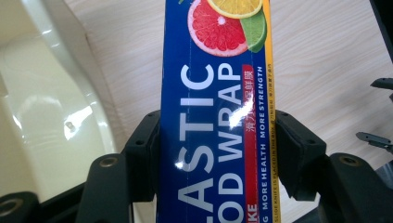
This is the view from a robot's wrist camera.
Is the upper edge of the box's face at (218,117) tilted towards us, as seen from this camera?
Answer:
No
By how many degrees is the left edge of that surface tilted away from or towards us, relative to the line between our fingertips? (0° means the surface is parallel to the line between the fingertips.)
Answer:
1° towards
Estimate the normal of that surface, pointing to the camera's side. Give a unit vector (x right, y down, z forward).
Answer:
x=0.02, y=-0.18, z=-0.98
